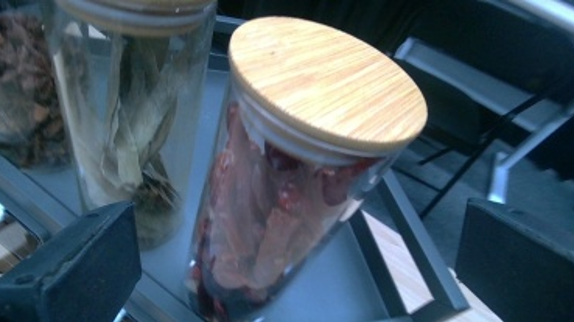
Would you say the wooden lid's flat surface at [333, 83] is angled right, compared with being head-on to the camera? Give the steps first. Normal (right, down, forward): (0.29, -0.66, -0.69)
Result: Yep
